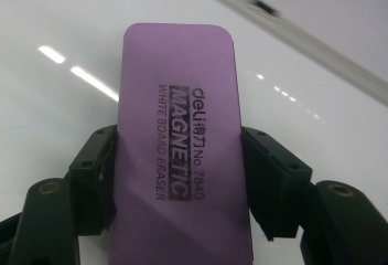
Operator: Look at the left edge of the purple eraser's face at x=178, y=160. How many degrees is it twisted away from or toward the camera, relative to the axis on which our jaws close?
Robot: Away by 1 degree.
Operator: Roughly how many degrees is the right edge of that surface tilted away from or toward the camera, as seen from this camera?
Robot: Away by 5 degrees.
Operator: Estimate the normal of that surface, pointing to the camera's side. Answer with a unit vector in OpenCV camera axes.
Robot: (0.15, -0.24, -0.96)
